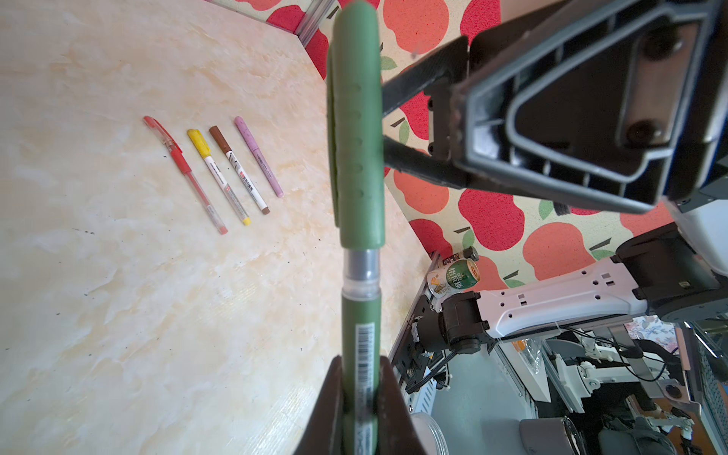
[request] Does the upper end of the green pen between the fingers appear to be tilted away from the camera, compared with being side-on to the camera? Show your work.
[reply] Ends: upper column 350, row 0; lower column 366, row 454
Axis, lower to upper (right, down, forward): [-0.03, -0.99, -0.15]
Result: No
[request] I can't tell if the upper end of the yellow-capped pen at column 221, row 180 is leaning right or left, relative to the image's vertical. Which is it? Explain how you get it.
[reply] Ends: upper column 191, row 128; lower column 248, row 225
Result: Left
